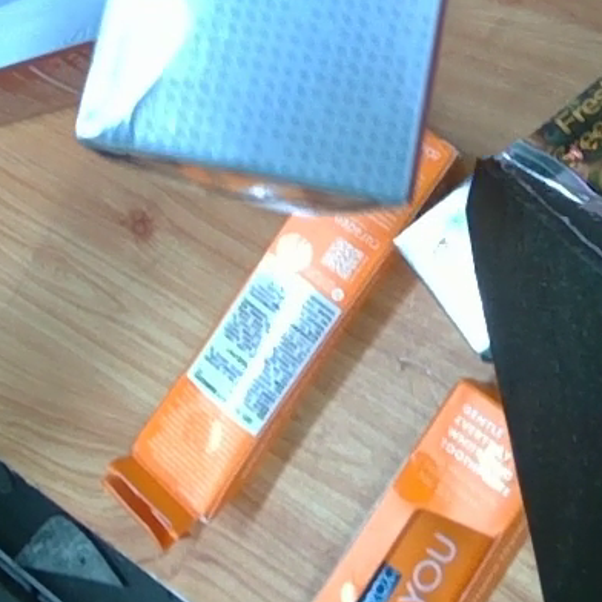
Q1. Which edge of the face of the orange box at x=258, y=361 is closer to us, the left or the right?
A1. right

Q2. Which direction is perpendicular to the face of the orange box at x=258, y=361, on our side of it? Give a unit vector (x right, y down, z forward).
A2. (-0.30, -0.02, -0.95)

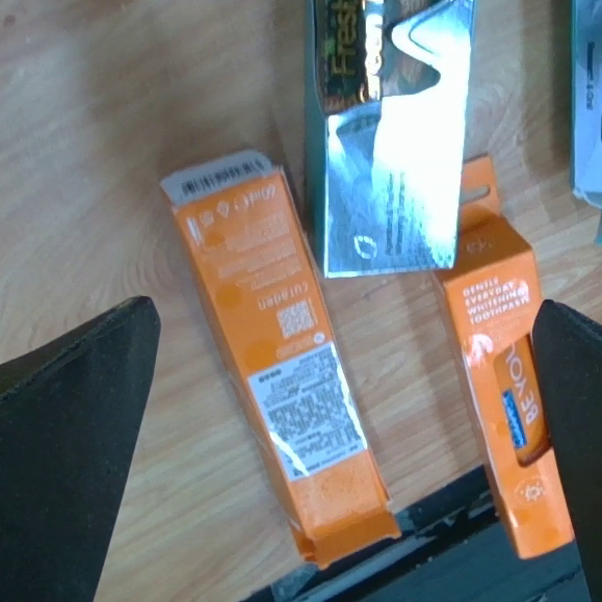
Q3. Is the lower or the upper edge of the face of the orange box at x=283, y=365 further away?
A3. lower

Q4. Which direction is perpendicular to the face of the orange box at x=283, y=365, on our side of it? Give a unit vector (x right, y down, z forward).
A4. (0.27, 0.43, -0.86)

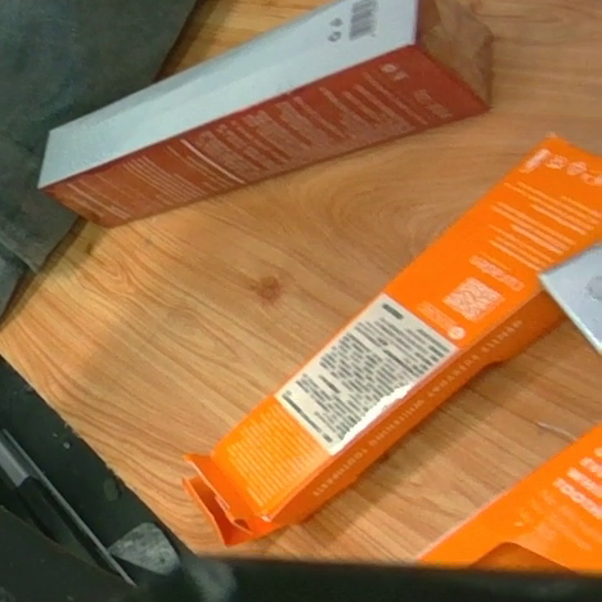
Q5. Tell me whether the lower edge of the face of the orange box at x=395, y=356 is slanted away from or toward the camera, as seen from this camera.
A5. toward

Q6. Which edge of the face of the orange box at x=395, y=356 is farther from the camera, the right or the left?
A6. left

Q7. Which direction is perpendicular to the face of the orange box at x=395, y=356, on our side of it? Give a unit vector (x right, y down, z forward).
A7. (-0.48, -0.32, -0.81)

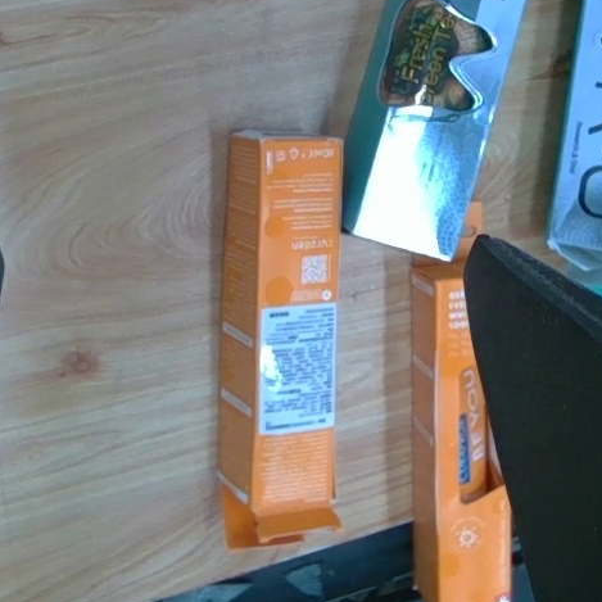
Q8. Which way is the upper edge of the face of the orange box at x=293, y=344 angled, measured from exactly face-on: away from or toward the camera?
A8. toward

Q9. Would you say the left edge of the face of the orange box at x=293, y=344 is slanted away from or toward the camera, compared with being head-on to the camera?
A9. toward

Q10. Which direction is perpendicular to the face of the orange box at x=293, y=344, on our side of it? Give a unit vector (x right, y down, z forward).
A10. (0.37, 0.25, -0.89)

